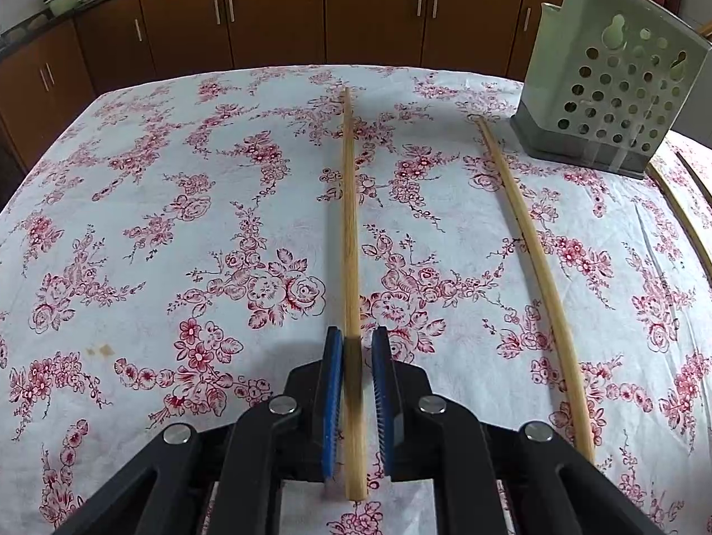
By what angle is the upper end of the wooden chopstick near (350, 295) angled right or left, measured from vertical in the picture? 1 degree left
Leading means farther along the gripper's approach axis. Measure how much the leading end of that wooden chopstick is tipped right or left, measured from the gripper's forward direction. 2 degrees left
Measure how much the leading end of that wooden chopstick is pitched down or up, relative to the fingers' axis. 35 degrees up
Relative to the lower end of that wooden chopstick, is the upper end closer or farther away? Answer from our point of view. farther away
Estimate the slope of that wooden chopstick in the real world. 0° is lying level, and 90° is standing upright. 2 degrees
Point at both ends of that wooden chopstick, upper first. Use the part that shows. (347, 87) and (356, 500)
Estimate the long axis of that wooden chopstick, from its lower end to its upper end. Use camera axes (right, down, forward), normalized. [-0.03, -0.80, 0.61]
